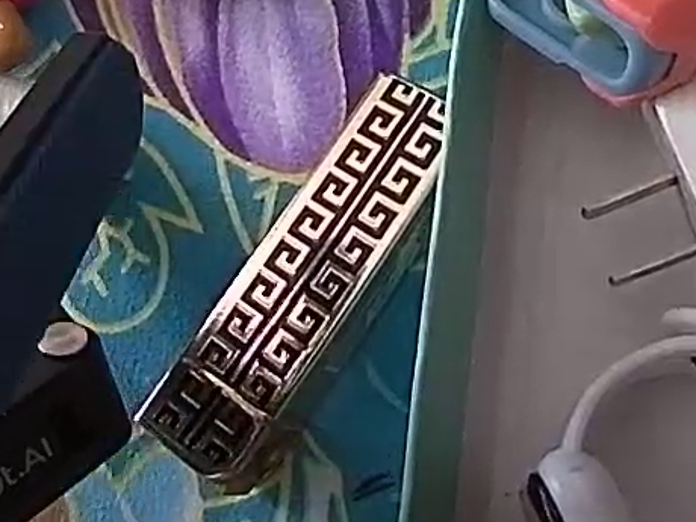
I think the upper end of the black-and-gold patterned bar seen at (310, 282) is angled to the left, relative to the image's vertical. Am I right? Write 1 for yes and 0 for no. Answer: 0
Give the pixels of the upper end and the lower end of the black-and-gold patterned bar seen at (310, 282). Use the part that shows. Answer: (434, 89) and (183, 468)
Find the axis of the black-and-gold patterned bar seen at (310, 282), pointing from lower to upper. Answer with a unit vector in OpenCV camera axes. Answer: (0.53, -0.85, 0.03)
